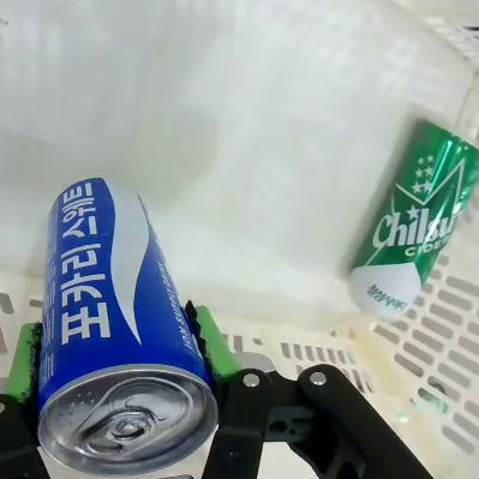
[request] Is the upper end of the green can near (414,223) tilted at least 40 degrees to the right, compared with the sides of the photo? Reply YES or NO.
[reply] NO
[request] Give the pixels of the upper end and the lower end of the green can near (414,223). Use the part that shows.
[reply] (451,131) and (368,311)
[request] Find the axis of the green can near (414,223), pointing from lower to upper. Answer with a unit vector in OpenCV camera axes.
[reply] x=0.38, y=-0.87, z=-0.32
